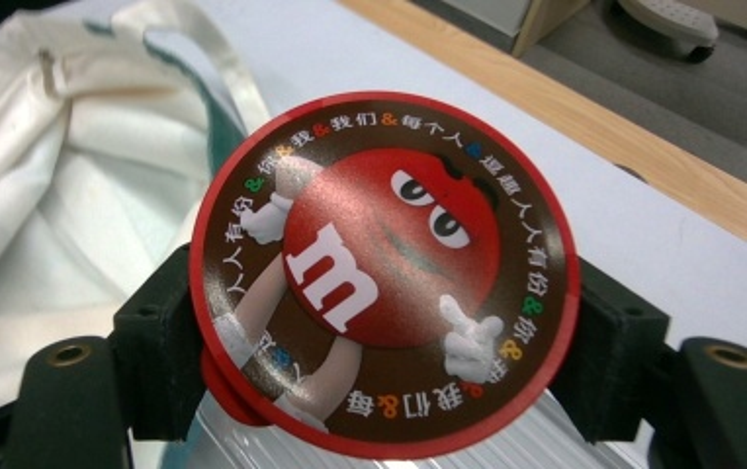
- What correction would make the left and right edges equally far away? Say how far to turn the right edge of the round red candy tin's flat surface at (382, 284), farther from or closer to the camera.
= turn it 7° closer to the camera
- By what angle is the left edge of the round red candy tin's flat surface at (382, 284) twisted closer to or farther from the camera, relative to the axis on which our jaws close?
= 0°
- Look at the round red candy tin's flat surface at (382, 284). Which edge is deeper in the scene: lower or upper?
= the upper edge
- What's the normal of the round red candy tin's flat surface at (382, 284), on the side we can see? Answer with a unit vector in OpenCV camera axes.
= [0.10, -0.34, -0.94]
